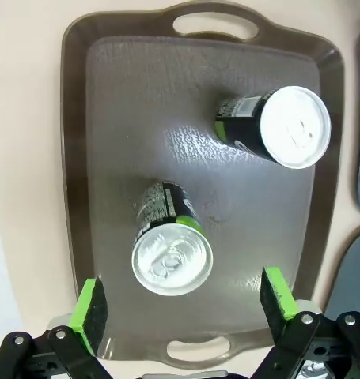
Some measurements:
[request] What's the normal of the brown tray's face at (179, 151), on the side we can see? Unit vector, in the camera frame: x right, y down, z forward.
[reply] (0.13, 0.26, -0.96)
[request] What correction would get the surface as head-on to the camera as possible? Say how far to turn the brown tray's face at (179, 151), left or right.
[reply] Turn it left by 8°.
